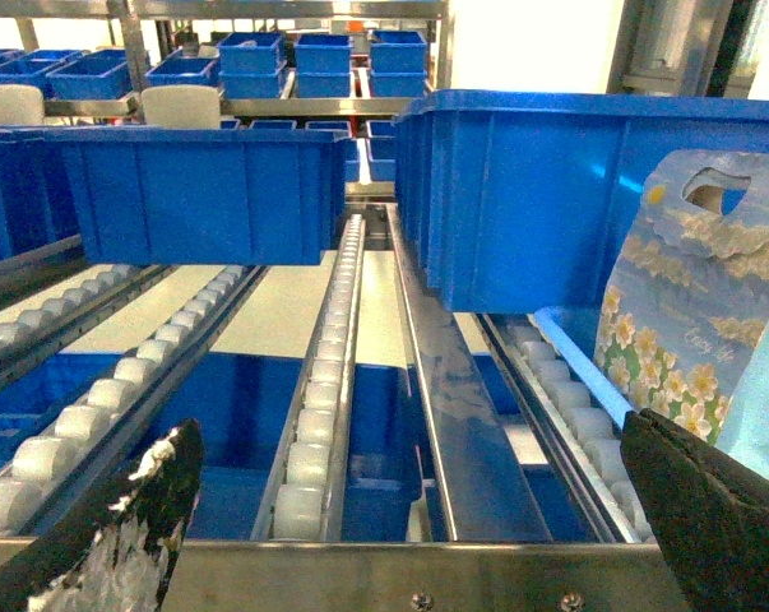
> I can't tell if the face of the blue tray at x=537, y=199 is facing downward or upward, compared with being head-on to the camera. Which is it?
down
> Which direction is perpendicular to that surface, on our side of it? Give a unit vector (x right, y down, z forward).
[0.02, 0.37, -0.93]
